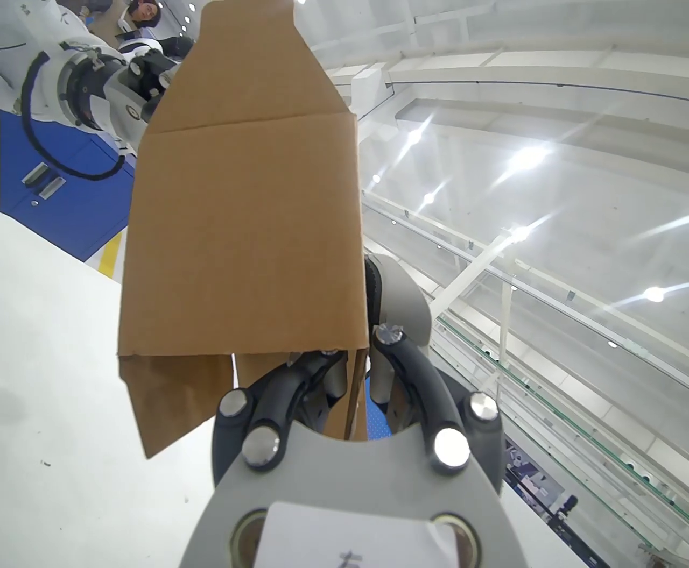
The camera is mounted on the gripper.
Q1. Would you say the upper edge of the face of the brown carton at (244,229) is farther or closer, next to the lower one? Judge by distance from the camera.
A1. farther

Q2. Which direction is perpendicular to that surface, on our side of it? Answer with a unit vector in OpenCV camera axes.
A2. [-0.05, -0.08, -1.00]

